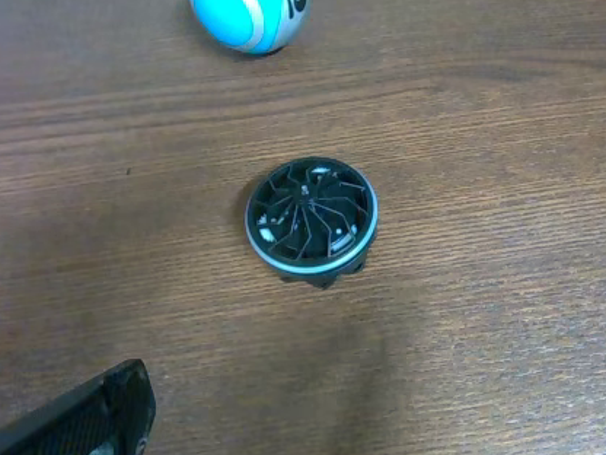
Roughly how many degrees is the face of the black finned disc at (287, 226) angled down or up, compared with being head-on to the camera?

up by 28 degrees

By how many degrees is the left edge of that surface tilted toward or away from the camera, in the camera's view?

away by 14 degrees

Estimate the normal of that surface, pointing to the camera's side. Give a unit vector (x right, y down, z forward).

(-0.19, -0.45, -0.87)

